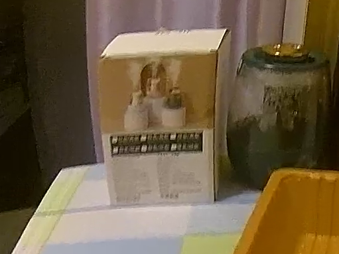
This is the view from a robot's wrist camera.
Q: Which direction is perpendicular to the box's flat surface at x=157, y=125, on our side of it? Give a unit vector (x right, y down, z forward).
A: x=-0.19, y=0.35, z=-0.92
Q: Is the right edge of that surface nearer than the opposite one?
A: Yes
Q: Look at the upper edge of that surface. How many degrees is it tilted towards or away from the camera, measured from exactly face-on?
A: 21° towards
